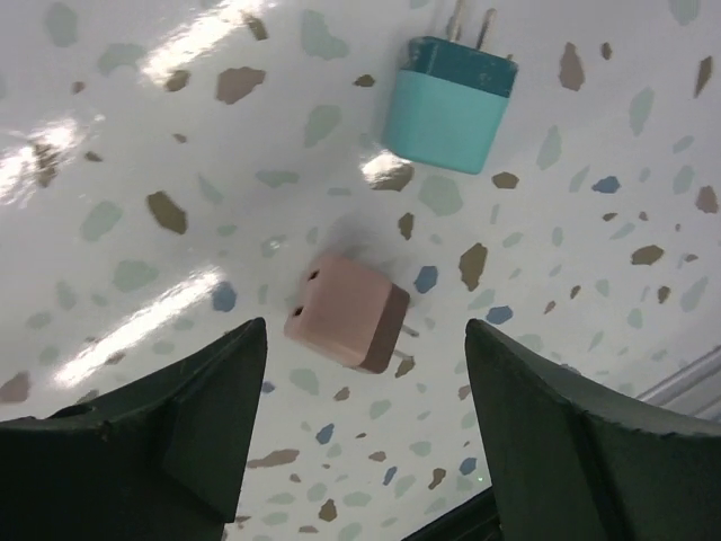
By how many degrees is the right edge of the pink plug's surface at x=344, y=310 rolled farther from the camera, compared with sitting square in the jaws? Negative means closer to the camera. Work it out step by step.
Normal (right, down, forward): [0.06, -0.01, -1.00]
Line between the fingertips: [1.00, 0.00, -0.02]
Result: 5
